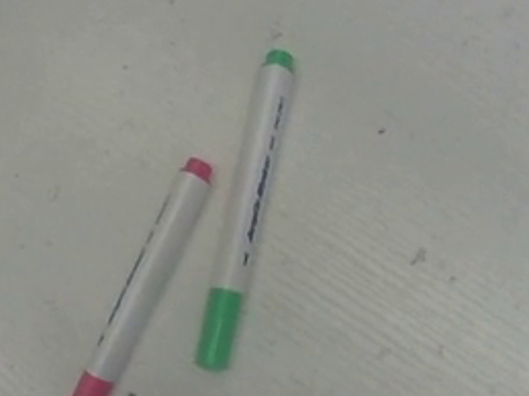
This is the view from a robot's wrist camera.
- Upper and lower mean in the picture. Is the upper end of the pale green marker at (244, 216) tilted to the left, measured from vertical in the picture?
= No
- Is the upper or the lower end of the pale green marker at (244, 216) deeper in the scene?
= The upper end
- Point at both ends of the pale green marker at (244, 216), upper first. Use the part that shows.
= (282, 51) and (210, 369)
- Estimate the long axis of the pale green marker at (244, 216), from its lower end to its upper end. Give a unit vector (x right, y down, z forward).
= [0.21, -0.96, 0.21]
